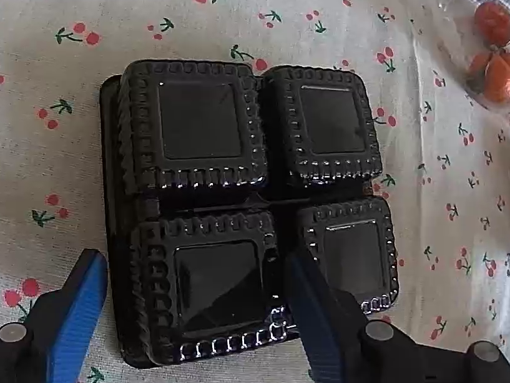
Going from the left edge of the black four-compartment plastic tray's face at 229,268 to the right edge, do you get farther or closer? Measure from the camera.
farther
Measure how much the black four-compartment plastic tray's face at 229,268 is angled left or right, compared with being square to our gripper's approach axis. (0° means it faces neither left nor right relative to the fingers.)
right by 15 degrees
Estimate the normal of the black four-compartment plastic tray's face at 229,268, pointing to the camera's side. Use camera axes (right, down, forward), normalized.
[0.37, -0.15, -0.92]
